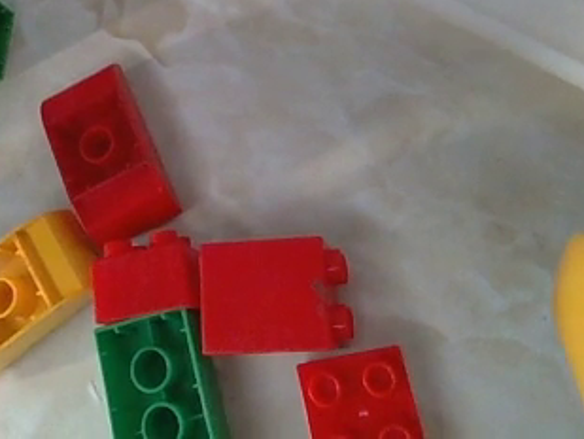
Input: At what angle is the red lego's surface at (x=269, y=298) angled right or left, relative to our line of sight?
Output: Left by 10°.
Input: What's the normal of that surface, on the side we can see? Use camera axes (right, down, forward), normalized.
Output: x=-0.14, y=-0.15, z=-0.98
